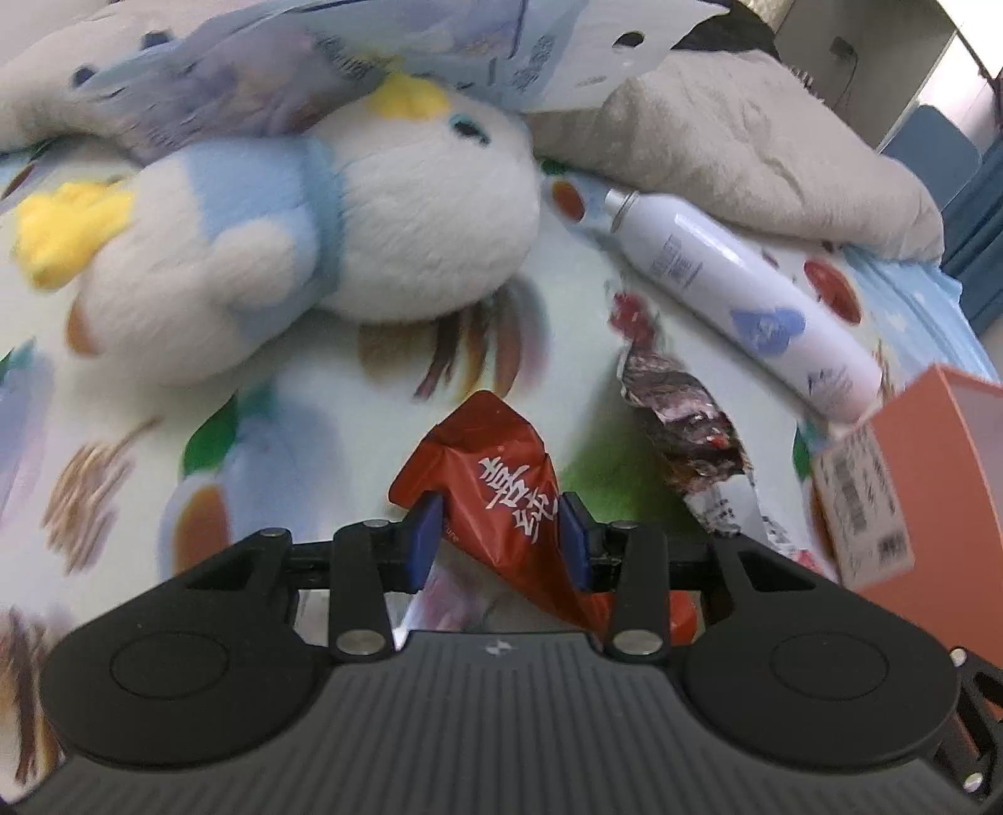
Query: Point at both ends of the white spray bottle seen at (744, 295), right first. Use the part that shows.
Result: (868, 408) and (605, 197)
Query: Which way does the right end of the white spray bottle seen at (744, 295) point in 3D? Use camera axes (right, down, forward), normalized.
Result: (0.80, 0.59, -0.11)
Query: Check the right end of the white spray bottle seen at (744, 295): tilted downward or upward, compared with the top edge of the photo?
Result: down
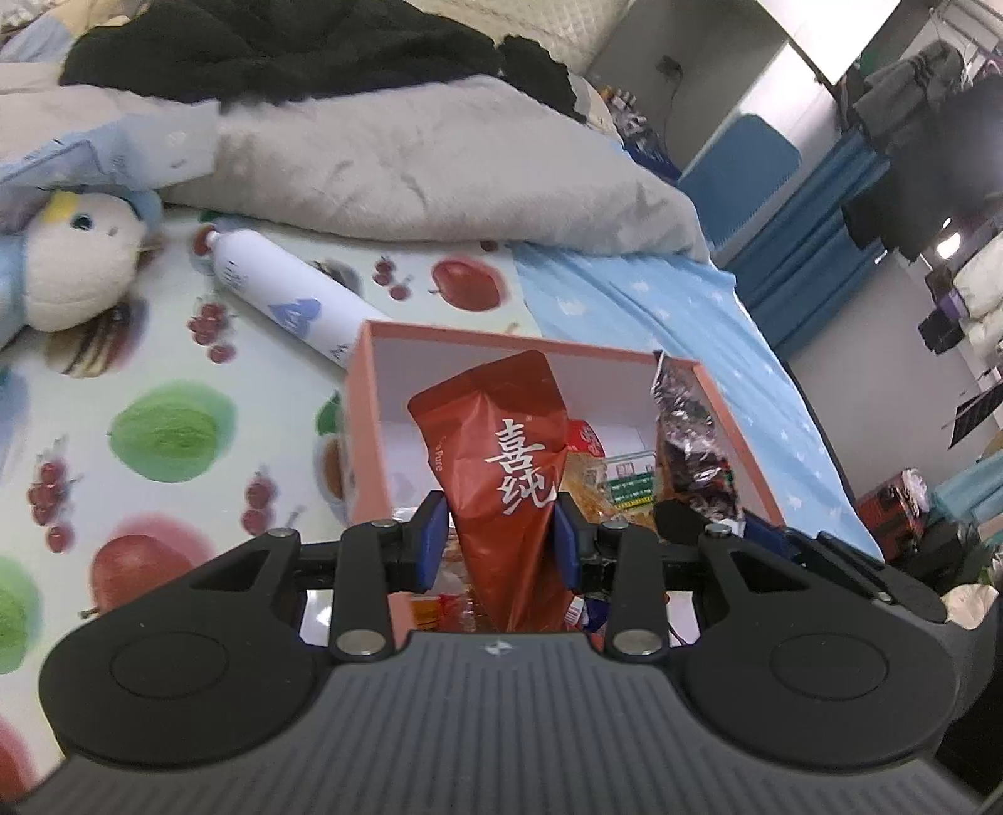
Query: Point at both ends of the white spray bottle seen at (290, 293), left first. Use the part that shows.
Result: (210, 240) and (372, 346)
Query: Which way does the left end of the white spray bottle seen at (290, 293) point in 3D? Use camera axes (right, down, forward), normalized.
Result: (-0.84, -0.53, -0.09)
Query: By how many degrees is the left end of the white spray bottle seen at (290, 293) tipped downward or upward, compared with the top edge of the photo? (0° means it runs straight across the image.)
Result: up by 33 degrees
